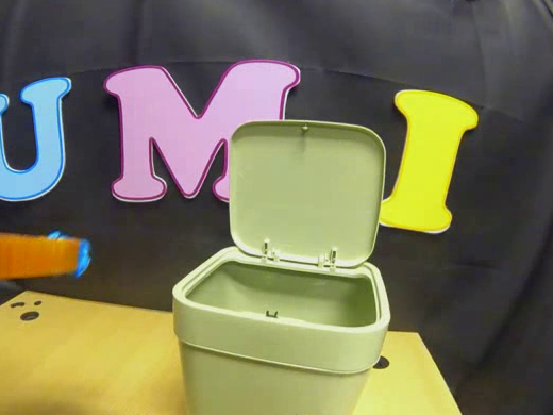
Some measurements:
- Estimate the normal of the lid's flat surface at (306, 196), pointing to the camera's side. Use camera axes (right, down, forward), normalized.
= [-0.23, 0.19, -0.96]
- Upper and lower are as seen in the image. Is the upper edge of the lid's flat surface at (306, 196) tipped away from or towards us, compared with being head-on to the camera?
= Towards us.
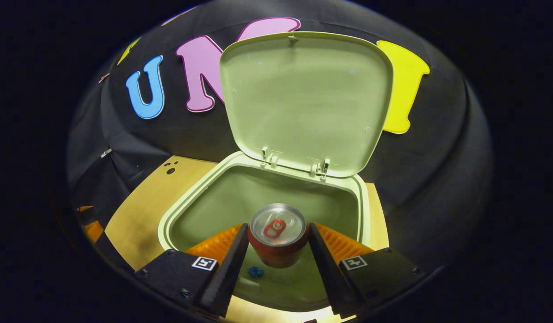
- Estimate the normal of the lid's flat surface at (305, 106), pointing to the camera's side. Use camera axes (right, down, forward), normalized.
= [-0.40, 0.58, -0.71]
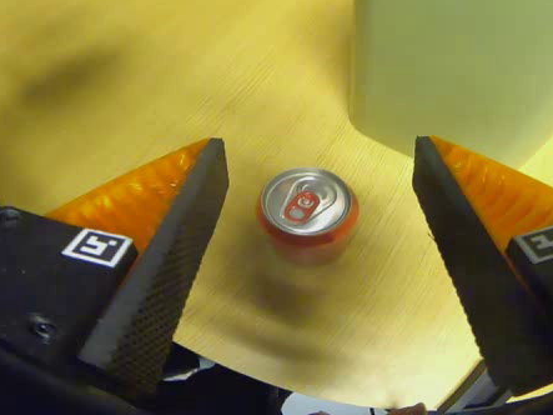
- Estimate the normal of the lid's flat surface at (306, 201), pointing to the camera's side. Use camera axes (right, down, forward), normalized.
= [-0.03, -0.18, -0.98]
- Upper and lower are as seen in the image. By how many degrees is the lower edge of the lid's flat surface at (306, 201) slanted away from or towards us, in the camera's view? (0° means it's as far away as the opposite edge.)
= Towards us by 11 deg.
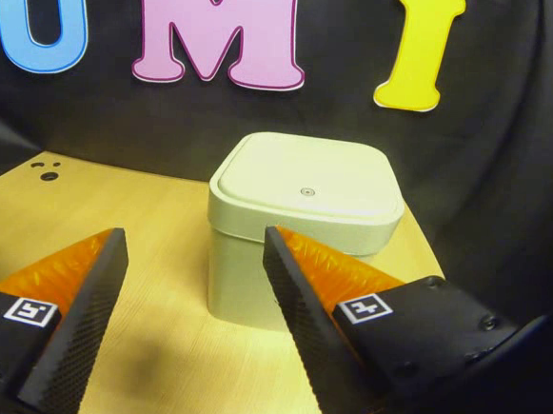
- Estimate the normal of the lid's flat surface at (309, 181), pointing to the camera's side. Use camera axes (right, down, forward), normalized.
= [0.12, -0.79, -0.60]
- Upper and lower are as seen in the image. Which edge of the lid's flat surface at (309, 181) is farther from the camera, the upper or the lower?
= The upper edge.
